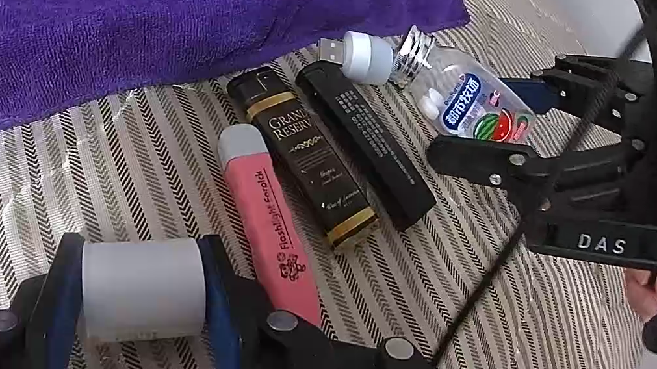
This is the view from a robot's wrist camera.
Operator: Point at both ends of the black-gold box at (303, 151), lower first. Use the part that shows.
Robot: (357, 235) and (244, 69)
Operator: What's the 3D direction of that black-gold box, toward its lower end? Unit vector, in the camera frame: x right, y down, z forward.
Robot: (0.56, 0.82, -0.16)
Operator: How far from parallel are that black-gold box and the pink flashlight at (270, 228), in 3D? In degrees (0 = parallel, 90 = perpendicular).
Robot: 12 degrees
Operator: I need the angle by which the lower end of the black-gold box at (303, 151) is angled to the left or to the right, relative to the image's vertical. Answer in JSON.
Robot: {"direction": "right", "degrees": 34}
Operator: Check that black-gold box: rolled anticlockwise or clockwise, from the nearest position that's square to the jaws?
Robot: Anticlockwise
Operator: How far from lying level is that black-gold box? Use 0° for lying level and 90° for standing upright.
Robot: 1 degree
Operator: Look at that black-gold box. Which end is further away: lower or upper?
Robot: Upper
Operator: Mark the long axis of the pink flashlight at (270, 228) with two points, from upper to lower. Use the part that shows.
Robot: (231, 125) and (303, 332)
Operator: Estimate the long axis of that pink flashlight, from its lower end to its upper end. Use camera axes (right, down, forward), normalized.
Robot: (-0.40, -0.87, 0.30)
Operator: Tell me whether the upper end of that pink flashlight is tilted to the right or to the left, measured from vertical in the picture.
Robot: Left
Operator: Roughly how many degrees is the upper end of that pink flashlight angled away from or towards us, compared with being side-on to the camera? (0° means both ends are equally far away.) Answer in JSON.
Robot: {"direction": "away", "degrees": 16}
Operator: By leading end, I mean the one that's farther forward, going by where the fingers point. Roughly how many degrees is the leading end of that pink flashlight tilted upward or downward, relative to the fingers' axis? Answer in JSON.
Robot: {"direction": "up", "degrees": 42}
